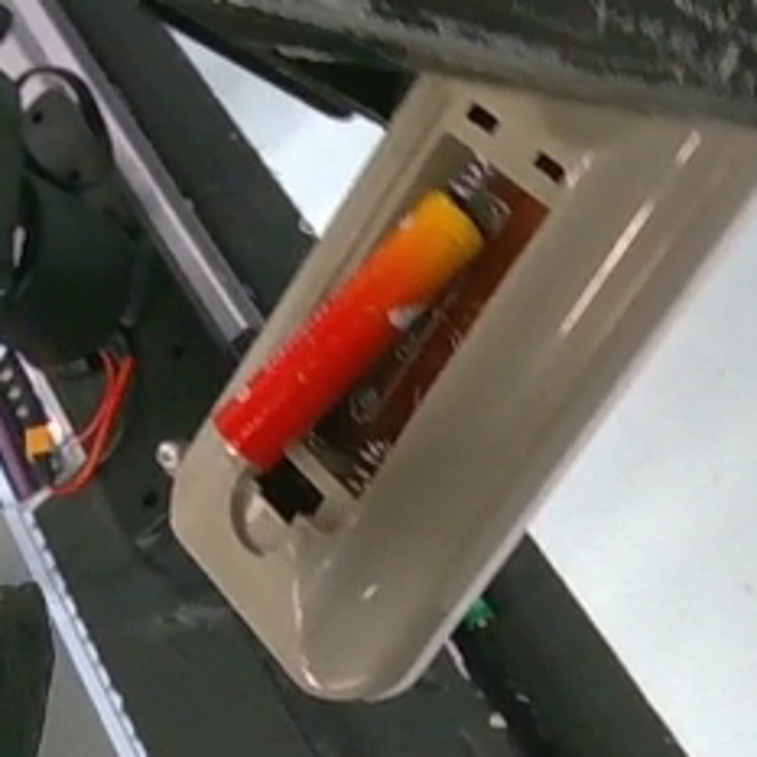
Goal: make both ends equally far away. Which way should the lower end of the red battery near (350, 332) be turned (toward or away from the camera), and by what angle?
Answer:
turn it 6 degrees toward the camera
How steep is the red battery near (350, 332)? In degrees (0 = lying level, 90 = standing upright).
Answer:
3 degrees
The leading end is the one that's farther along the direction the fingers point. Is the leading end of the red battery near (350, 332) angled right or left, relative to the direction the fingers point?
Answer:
right
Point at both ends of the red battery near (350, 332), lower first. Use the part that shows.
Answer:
(235, 453) and (466, 210)
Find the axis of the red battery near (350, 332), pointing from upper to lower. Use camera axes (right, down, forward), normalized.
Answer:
[-0.69, 0.72, 0.11]
